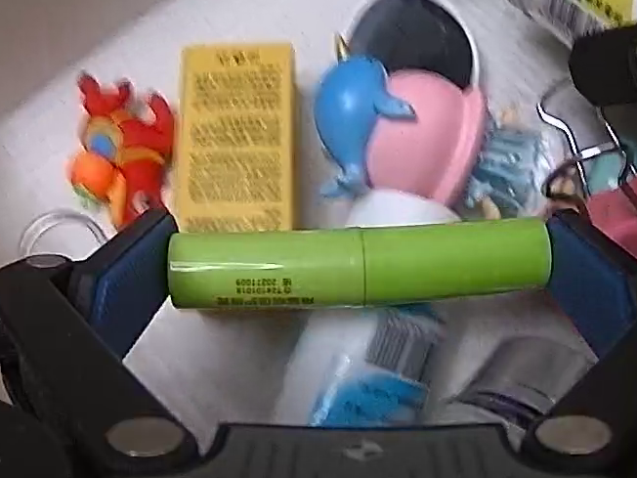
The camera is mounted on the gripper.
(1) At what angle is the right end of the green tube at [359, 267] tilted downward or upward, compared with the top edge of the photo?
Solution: 3 degrees upward
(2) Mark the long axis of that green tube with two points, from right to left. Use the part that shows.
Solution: [550, 252] and [167, 273]
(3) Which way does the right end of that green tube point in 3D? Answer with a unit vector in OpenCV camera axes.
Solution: (1.00, -0.05, -0.03)
